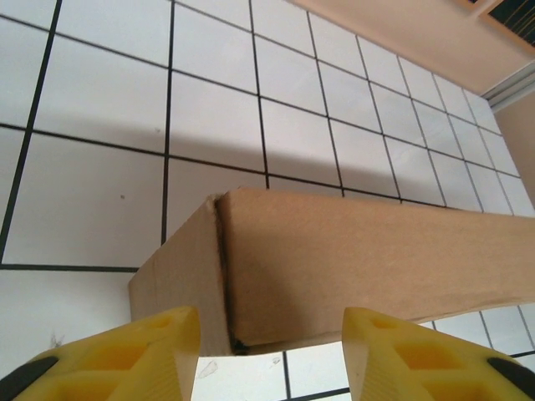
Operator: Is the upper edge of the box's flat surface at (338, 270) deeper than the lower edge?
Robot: Yes.
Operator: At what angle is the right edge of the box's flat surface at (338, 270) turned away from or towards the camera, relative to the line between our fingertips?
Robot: Away by 28°.
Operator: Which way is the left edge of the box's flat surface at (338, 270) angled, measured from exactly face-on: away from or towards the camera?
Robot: Towards.
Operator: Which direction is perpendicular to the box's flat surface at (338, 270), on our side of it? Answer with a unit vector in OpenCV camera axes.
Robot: (0.47, -0.32, -0.82)
